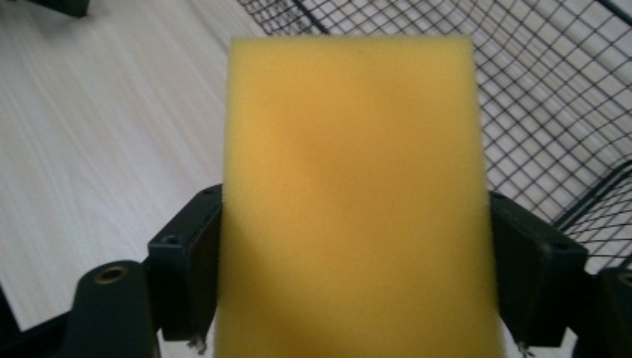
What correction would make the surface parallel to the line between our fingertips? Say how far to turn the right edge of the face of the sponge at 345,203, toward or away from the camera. Turn it away from the camera by 1°.
